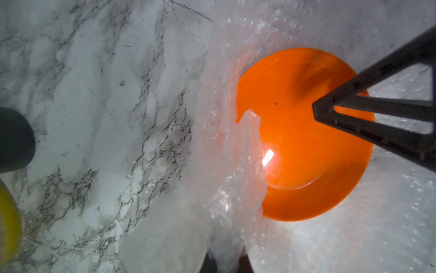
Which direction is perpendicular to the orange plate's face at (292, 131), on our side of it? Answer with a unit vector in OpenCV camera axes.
[-0.07, 0.09, -0.99]
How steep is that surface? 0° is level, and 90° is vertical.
4°
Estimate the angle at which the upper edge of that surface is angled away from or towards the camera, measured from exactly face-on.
4° towards
